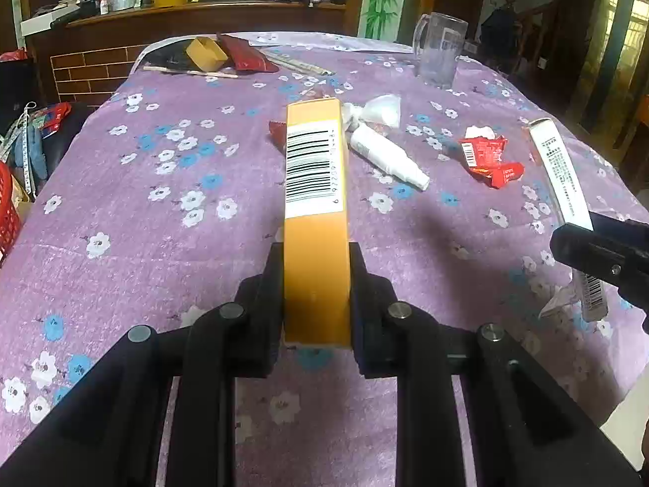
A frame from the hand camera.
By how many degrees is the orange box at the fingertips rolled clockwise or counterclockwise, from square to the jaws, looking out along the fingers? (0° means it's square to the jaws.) 0°.
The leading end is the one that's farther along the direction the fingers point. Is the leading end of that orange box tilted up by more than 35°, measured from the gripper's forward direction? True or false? True.
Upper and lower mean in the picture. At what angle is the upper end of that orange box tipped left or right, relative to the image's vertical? 0°.
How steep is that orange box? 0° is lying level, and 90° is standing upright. 23°.
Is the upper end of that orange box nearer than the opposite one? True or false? False.
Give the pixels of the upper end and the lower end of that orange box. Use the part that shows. [315, 98] and [316, 347]
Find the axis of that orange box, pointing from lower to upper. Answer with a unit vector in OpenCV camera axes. [-0.02, -0.96, 0.27]
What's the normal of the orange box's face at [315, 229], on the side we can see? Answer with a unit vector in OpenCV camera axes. [-0.22, -0.26, -0.94]
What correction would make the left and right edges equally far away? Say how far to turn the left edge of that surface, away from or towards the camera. Turn it 15° towards the camera.
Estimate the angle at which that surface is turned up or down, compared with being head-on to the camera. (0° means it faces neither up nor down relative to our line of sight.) 18° up.
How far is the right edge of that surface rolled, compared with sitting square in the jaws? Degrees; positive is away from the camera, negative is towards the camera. -15
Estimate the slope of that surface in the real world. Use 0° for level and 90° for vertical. 30°.
